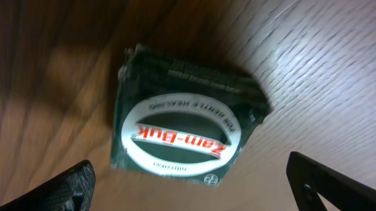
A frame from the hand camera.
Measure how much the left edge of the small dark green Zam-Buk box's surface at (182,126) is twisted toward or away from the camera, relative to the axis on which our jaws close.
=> 1 degree toward
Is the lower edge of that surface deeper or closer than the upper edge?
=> deeper
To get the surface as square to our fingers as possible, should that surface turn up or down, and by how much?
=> turn it 8 degrees up
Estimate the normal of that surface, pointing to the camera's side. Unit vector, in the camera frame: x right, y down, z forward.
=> (0.01, 0.54, -0.84)
